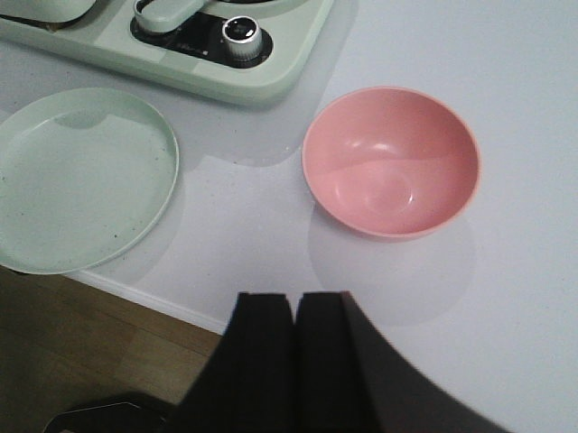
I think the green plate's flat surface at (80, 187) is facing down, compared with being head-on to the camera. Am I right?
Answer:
nope
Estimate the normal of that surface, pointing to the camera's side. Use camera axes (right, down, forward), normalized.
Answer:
(-0.05, -0.40, -0.92)
